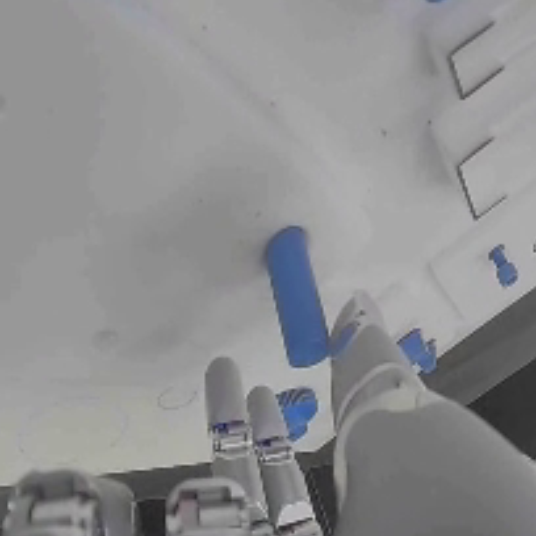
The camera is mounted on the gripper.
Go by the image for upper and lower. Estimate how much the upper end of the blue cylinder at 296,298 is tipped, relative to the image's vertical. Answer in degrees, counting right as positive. -12
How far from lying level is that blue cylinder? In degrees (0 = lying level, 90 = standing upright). 82°
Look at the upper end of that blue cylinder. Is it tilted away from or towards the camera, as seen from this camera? away from the camera
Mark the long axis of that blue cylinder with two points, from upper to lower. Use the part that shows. 282,229 and 311,365
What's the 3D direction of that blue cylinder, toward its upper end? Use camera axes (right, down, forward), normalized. [-0.19, -0.78, 0.59]
